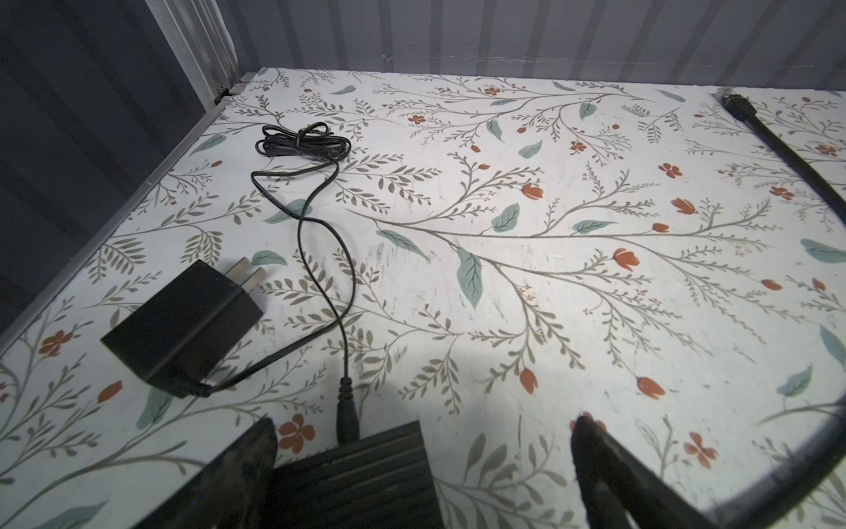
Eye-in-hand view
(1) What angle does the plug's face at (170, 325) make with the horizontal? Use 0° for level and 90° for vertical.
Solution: 2°
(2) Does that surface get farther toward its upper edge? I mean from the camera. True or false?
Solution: true
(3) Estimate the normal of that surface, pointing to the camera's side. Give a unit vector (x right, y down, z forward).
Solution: x=0.04, y=-0.59, z=-0.81
